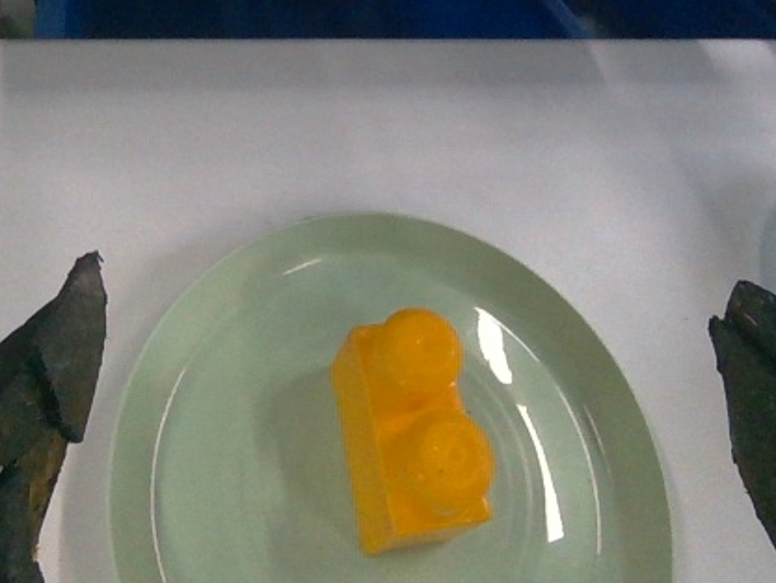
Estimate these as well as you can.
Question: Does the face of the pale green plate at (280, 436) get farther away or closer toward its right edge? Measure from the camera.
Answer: Farther away

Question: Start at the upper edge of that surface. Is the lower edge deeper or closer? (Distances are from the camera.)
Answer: Closer

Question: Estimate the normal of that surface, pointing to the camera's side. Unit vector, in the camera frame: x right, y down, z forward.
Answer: x=0.26, y=-0.41, z=-0.87

